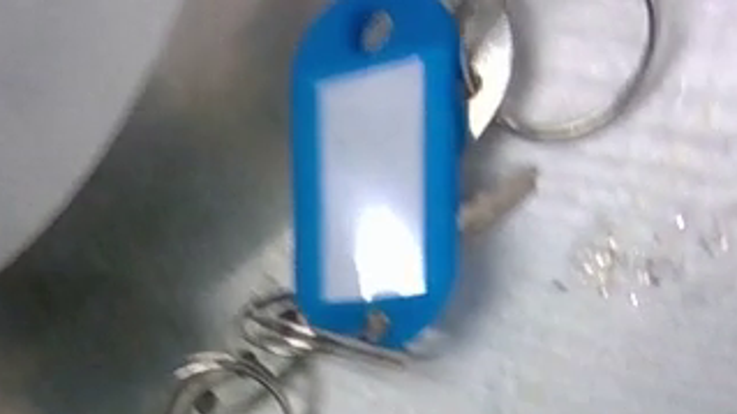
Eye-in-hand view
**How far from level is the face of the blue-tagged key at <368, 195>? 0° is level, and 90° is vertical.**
6°

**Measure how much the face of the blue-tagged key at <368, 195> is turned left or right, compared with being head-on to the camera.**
16° left

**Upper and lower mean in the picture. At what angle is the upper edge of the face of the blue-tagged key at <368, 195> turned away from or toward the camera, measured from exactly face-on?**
8° away from the camera

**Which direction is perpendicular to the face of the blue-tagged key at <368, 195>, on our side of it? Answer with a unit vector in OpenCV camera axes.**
x=-0.28, y=-0.12, z=-0.95

